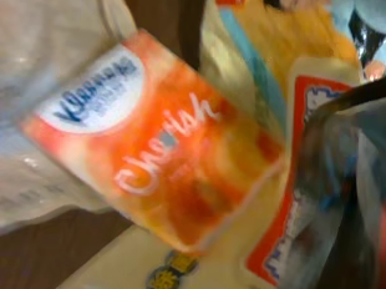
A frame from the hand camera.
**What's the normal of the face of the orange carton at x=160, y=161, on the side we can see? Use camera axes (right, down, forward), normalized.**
x=-0.05, y=-0.16, z=-0.99

